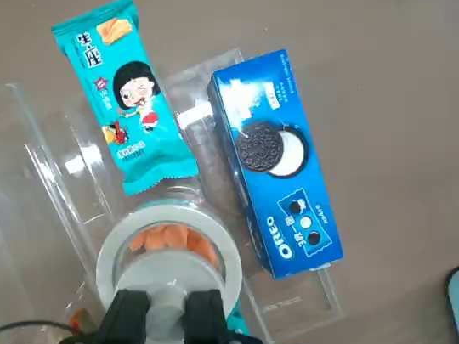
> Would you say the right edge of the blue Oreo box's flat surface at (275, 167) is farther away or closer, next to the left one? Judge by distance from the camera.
farther away
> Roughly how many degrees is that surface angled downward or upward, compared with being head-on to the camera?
0°
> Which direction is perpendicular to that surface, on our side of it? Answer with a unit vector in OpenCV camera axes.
x=0.12, y=0.01, z=-0.99
